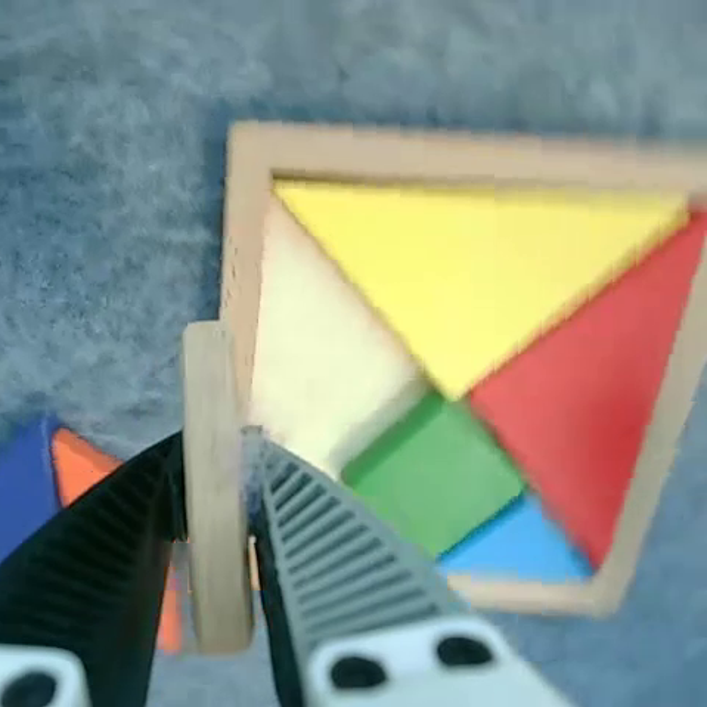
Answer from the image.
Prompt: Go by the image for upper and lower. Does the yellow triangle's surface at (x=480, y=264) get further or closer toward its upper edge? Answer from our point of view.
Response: Closer

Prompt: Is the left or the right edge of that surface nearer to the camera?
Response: The left edge

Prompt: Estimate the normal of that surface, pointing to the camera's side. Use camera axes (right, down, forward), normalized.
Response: (0.17, 0.31, -0.94)

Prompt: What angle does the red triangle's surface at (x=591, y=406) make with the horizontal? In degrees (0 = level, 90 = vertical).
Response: 2°

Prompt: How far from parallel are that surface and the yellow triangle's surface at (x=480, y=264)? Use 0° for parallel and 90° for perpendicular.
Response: 2°

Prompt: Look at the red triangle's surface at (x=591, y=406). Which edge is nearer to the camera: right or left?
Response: The left edge

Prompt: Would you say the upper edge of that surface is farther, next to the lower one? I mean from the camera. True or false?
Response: False

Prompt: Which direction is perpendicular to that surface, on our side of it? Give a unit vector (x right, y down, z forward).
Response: (0.19, 0.33, -0.92)

